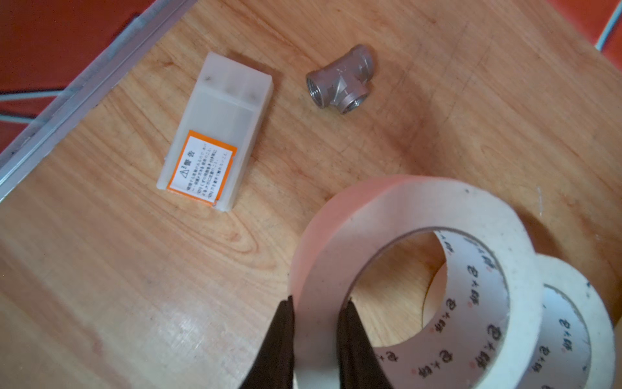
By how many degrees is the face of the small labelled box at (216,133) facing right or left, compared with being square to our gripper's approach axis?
right by 8 degrees

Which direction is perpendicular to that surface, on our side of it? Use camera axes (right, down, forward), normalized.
[0.10, -0.04, -0.99]

